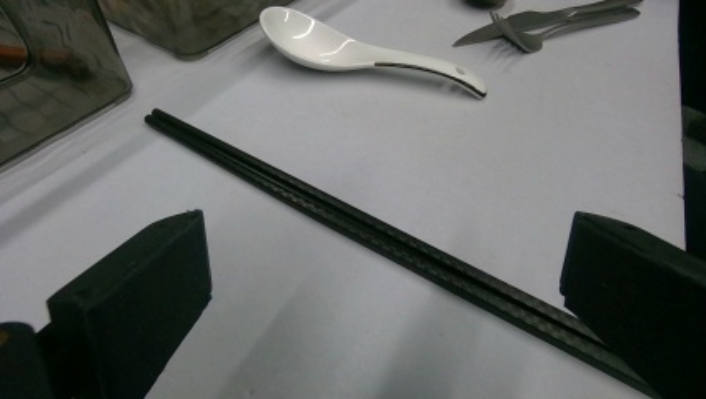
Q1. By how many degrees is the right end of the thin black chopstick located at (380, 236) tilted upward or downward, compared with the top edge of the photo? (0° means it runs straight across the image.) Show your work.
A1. Ends: right (660, 379); left (146, 116)
Result: 27° downward

